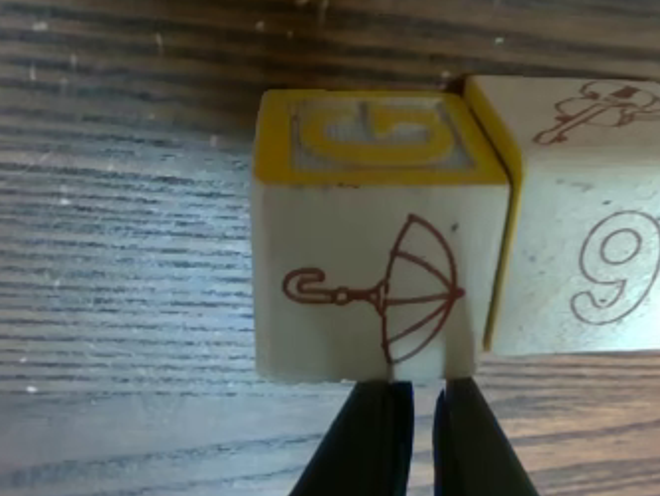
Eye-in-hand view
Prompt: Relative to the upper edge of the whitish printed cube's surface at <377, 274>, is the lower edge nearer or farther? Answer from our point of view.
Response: farther

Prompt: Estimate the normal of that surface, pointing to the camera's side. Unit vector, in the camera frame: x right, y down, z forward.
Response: [0.01, 0.52, -0.86]

